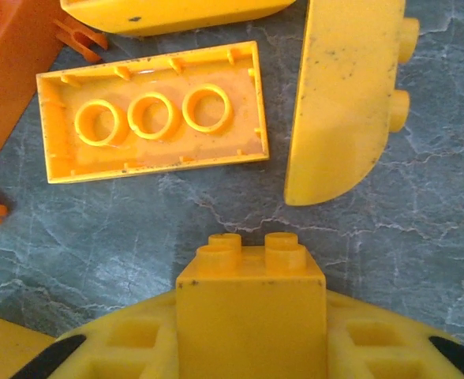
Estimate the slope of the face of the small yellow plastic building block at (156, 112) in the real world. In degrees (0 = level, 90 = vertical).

3°

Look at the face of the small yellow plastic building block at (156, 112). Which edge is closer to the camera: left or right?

right

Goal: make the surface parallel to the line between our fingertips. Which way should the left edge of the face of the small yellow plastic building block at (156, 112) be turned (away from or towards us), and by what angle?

turn it 5° towards us

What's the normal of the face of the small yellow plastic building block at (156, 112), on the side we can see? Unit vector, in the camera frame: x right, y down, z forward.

(-0.16, 0.08, -0.98)

